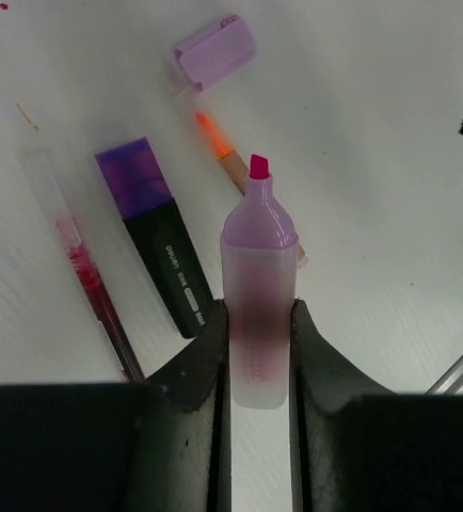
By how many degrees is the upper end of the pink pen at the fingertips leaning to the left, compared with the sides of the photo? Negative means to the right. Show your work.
Ends: upper (262, 155); lower (258, 409)
Result: -1

